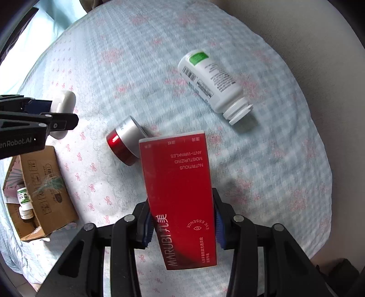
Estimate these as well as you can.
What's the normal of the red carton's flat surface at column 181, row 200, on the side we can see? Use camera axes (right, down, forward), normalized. [-0.06, -0.04, -1.00]
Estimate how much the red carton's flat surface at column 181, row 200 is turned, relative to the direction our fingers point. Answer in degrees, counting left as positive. 3
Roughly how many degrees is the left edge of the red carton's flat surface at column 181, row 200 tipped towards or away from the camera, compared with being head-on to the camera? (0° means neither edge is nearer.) 4° away from the camera
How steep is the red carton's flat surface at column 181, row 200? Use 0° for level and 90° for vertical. 1°
